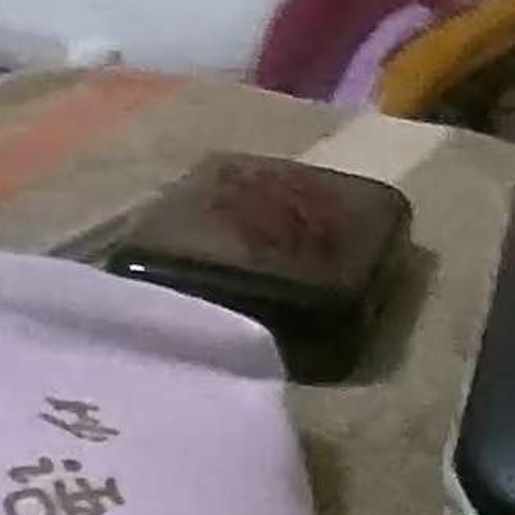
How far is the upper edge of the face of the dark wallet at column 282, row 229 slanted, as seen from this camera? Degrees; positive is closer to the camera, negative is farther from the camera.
-60
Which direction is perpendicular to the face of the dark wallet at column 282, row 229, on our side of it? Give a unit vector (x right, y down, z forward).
[0.07, -0.85, -0.52]
